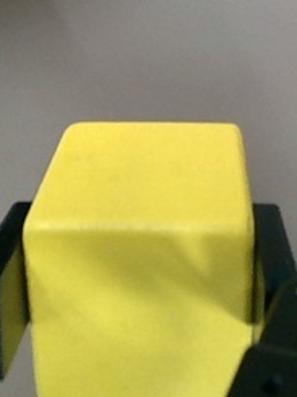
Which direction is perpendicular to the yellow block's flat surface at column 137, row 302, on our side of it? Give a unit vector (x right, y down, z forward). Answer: [-0.09, 0.44, -0.89]
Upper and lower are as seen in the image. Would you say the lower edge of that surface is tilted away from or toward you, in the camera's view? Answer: Away from me.
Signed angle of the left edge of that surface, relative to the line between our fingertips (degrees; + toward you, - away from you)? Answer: -2
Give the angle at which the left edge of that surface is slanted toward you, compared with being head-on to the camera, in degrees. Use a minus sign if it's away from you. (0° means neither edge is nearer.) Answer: -7
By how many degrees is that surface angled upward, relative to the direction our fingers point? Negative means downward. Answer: -3
